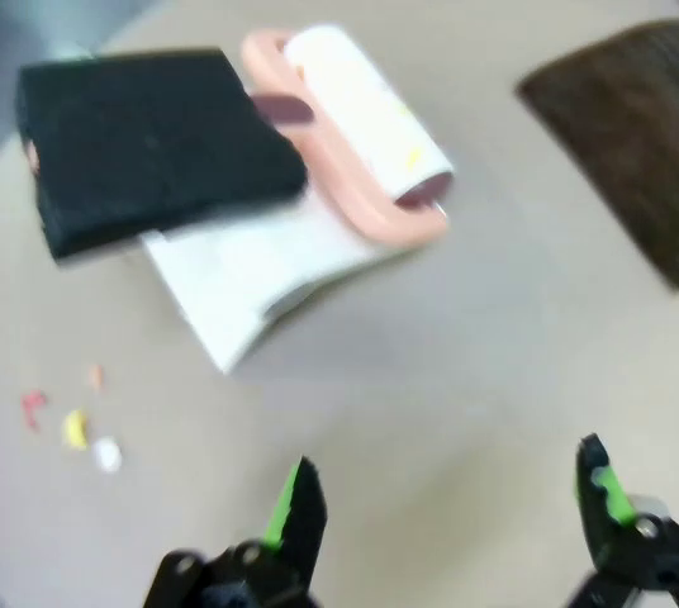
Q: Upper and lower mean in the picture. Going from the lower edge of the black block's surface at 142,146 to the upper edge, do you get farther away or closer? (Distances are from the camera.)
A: Farther away
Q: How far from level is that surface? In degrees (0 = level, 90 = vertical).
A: 40°
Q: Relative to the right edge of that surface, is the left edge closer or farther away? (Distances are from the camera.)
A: Closer
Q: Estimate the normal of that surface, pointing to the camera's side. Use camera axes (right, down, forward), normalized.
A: x=0.44, y=-0.44, z=-0.78
